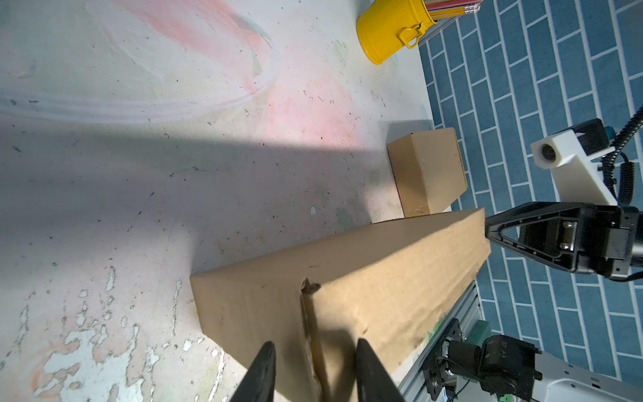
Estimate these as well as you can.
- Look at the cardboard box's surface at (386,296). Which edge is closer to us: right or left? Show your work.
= Normal (right, down, forward): [0.68, -0.16, -0.72]
Result: the left edge
